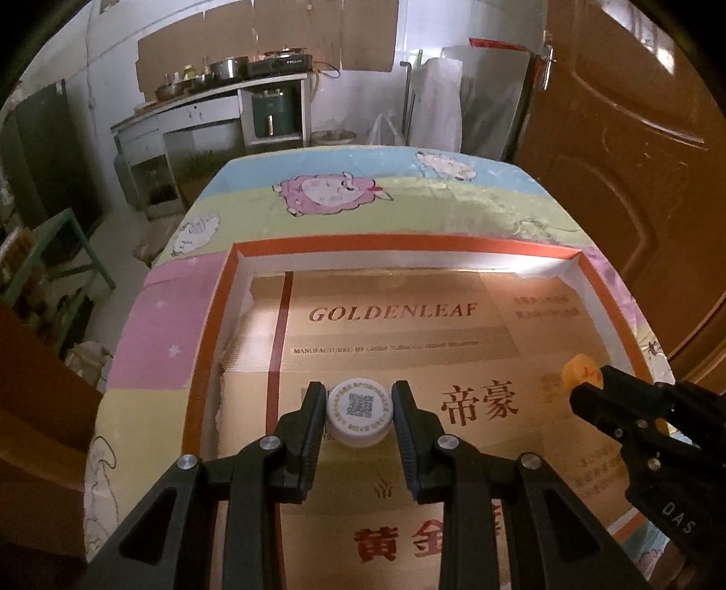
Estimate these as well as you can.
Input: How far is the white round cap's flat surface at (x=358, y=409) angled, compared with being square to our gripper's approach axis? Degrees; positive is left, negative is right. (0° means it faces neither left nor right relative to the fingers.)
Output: -5
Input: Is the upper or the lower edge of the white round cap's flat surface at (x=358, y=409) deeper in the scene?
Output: the upper edge
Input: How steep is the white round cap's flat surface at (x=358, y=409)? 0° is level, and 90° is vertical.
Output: 9°
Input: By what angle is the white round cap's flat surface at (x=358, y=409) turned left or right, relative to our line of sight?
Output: right by 4°
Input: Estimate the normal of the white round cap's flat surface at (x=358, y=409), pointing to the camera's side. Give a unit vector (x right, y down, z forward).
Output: [0.09, -0.56, -0.82]
